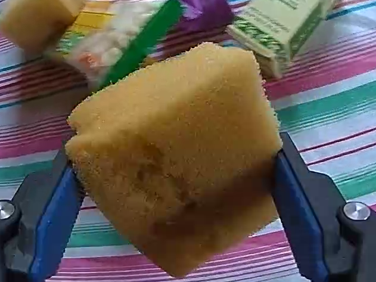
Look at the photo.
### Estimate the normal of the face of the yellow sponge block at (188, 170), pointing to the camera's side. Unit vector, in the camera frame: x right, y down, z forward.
[0.20, 0.47, -0.86]

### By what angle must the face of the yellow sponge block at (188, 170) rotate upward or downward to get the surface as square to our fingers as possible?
Turn it 2° down.

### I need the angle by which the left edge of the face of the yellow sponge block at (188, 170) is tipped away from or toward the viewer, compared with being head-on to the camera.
14° toward.

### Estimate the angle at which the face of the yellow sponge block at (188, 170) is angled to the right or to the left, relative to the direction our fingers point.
10° right.

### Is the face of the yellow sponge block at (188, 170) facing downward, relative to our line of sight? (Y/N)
Y

